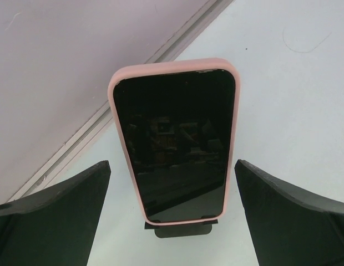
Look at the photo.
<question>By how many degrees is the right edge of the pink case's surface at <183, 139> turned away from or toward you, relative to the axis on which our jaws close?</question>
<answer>Away from me by 4°</answer>
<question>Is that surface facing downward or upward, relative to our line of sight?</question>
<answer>Downward</answer>
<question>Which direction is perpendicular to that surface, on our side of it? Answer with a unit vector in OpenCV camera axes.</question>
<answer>x=0.07, y=0.60, z=-0.79</answer>
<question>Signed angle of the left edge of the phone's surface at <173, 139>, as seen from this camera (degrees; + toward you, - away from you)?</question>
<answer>6</answer>
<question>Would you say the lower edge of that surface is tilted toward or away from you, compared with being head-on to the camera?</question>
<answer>Away from me</answer>
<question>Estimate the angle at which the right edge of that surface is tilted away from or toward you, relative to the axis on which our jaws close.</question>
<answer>Away from me by 5°</answer>
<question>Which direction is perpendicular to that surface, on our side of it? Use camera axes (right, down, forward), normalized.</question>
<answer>x=0.07, y=0.61, z=-0.79</answer>
